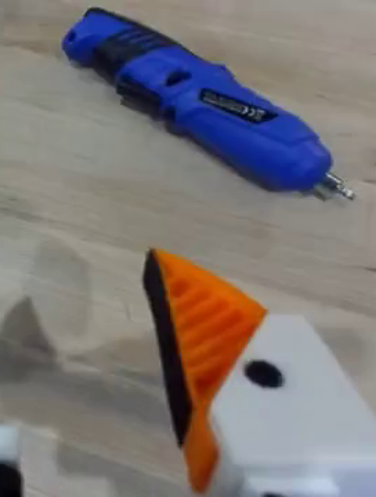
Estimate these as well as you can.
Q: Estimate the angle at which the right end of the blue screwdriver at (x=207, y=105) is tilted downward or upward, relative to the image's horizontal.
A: down by 34°
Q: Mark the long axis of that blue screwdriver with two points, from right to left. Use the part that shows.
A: (x=350, y=200) and (x=75, y=18)
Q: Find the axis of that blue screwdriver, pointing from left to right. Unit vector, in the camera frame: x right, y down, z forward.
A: (0.78, 0.62, 0.03)
